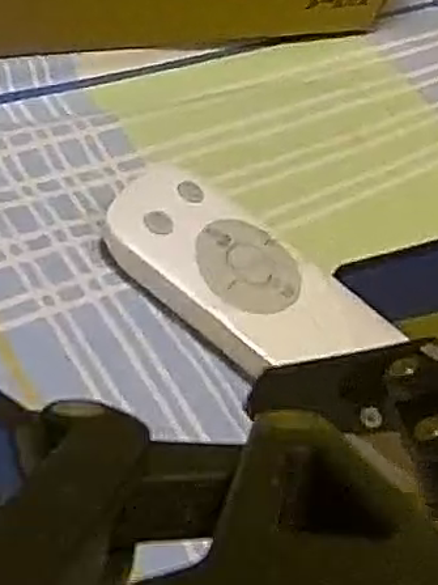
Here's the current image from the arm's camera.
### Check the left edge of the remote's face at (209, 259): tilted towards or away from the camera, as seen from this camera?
towards

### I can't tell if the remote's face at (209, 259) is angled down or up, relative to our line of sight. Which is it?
up

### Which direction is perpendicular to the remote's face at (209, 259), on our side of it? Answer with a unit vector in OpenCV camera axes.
(0.41, -0.57, -0.72)

